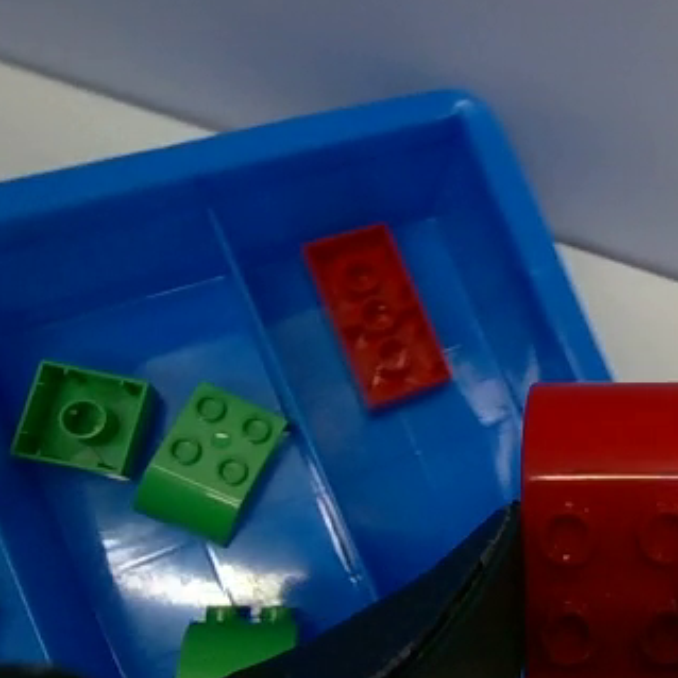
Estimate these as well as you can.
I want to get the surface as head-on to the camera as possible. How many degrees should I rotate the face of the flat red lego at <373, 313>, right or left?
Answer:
0 degrees
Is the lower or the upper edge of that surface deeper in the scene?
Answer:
The upper edge
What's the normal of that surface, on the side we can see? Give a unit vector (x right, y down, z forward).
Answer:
(-0.04, -0.22, -0.97)
